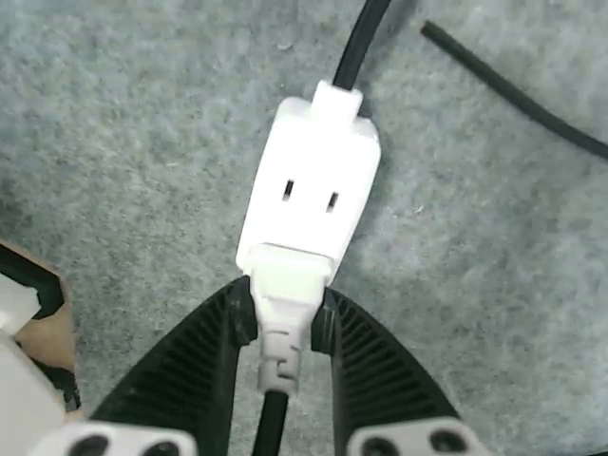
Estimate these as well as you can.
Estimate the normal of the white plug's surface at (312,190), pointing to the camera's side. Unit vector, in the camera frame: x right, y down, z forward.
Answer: x=-0.12, y=0.44, z=-0.89
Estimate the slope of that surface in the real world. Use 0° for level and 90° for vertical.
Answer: 1 degree.
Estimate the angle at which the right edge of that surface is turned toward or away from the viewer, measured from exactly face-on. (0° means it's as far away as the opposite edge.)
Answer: 6 degrees toward.
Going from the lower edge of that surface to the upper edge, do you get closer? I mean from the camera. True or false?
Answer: True.
